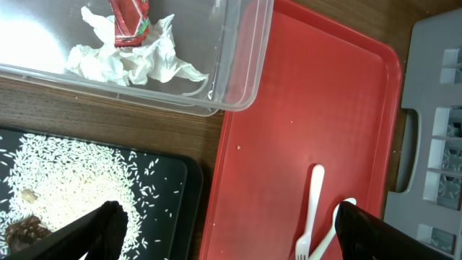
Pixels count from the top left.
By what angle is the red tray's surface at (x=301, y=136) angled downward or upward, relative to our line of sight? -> Down by 4 degrees.
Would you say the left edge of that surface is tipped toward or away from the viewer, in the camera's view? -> Toward.
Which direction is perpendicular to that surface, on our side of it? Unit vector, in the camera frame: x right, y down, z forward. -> [0.35, 0.03, -0.94]
